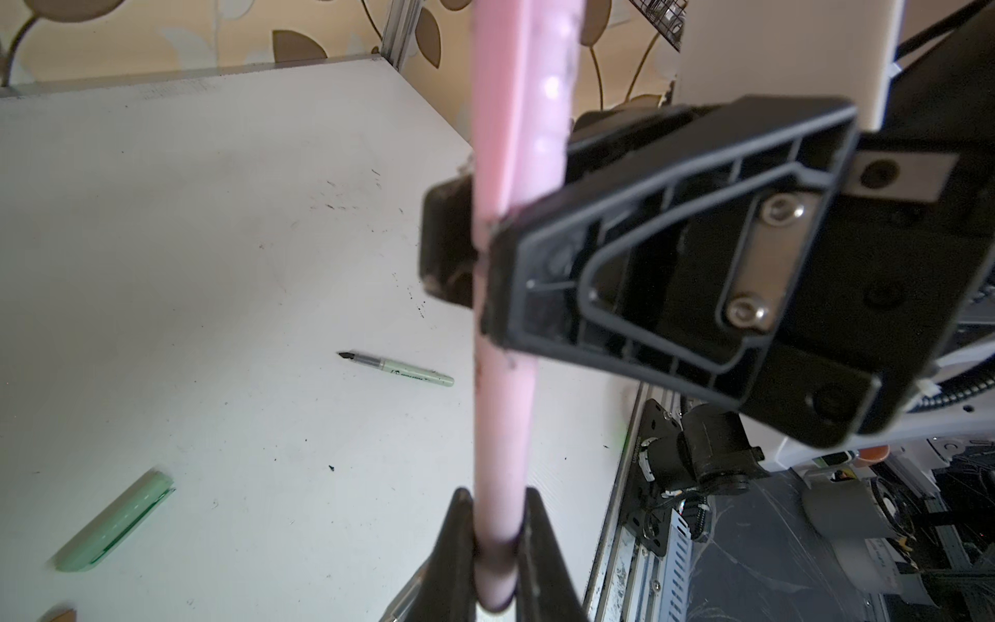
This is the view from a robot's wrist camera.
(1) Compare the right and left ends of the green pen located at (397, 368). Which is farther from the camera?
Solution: Right
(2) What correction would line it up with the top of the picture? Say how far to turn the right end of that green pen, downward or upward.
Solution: Turn it up by 14 degrees
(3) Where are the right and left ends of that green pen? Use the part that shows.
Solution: (453, 382) and (337, 353)
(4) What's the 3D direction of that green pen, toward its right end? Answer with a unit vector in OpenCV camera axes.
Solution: (0.87, 0.29, 0.39)
